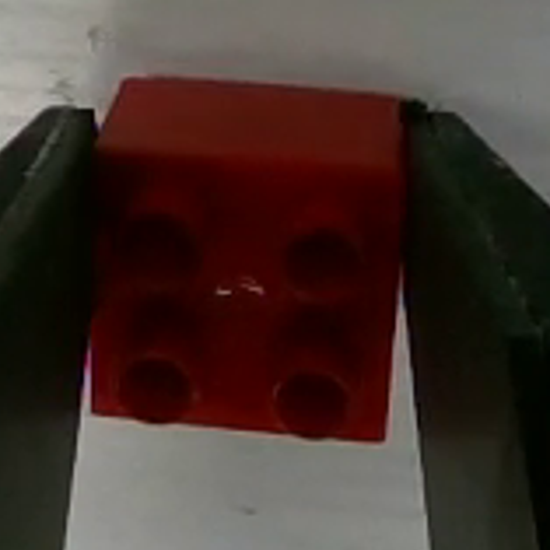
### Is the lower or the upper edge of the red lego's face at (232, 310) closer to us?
upper

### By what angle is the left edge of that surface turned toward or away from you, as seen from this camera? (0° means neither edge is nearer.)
away by 6 degrees

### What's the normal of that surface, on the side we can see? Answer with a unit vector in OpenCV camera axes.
[-0.07, 0.44, -0.90]

